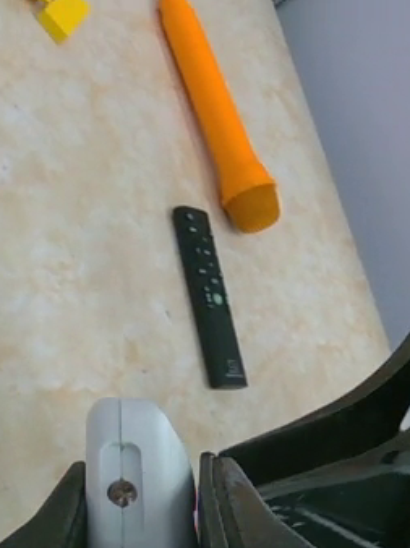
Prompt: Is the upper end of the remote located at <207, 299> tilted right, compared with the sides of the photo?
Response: no

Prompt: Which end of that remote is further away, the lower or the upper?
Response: upper

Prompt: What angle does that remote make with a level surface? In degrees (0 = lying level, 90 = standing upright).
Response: 0 degrees

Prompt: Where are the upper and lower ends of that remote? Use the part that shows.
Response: <186, 204> and <228, 391>

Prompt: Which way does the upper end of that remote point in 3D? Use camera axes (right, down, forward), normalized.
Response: [-0.22, -0.93, 0.31]

